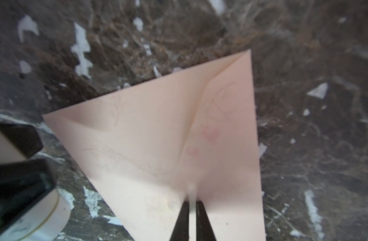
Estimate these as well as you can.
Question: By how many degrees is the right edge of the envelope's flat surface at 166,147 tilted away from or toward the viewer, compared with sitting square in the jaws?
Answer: 7° toward.

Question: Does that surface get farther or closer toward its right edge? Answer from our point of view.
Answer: Closer.

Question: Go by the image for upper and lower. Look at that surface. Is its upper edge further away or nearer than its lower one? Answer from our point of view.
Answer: Nearer.

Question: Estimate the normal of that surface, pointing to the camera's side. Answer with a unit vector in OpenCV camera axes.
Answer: [-0.16, 0.44, -0.89]

